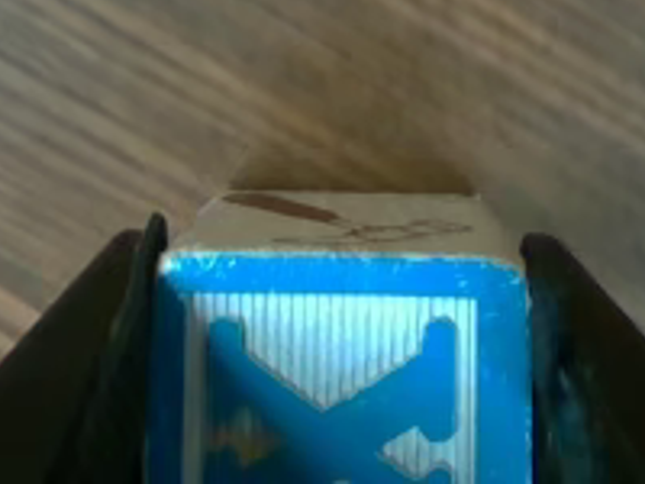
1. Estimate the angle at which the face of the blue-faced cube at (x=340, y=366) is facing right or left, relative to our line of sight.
2° left
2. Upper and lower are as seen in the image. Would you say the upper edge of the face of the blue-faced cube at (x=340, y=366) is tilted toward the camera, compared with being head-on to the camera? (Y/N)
Y
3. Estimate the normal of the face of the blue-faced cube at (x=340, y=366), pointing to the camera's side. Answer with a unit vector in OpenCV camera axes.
[-0.05, 0.26, -0.96]
